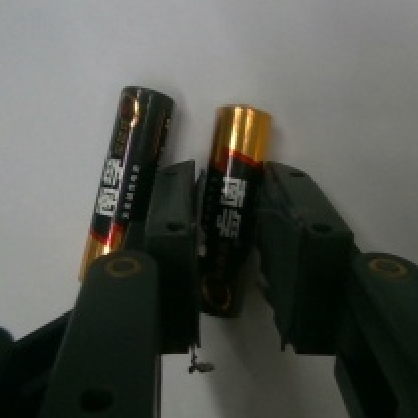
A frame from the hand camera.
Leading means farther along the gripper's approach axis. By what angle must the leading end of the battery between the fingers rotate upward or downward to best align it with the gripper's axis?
Turn it 72° down

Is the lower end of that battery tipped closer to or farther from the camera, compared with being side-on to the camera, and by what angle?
4° farther

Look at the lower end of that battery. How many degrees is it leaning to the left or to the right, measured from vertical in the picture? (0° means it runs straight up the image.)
7° left

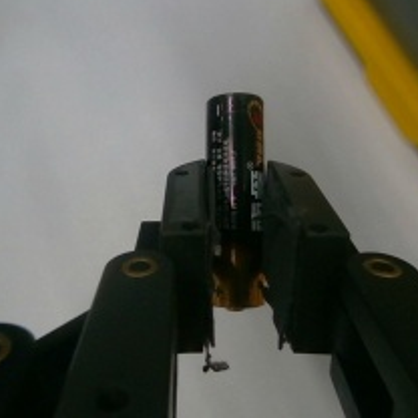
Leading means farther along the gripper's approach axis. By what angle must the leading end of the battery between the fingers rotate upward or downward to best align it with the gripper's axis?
Turn it 72° down

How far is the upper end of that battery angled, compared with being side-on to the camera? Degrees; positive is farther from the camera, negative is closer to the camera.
-3

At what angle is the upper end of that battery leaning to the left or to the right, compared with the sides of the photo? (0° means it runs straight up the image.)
1° left

